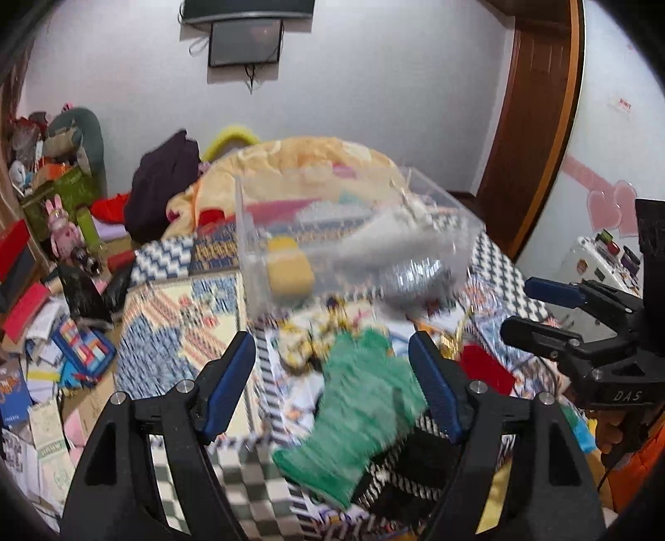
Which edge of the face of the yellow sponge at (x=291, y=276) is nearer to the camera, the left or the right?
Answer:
left
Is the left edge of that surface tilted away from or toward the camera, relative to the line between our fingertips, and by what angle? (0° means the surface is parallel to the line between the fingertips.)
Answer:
20° toward
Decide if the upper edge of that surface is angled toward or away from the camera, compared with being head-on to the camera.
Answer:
toward
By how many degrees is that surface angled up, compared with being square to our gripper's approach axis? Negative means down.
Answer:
-34
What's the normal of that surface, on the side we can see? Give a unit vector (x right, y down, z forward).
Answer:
(0.35, 0.72, -0.60)
